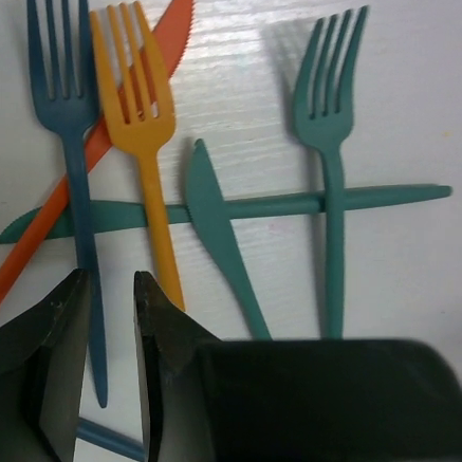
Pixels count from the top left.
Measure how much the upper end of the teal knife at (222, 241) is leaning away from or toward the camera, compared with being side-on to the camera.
Toward the camera by 33°.
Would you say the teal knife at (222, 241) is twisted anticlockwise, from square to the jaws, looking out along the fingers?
Yes.
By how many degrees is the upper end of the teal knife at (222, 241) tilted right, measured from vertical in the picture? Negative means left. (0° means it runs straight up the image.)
-22
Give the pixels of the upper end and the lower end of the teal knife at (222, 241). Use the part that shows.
(183, 146) and (263, 340)
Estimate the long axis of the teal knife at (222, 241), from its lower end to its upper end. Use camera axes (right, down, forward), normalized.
[-0.31, -0.81, -0.50]
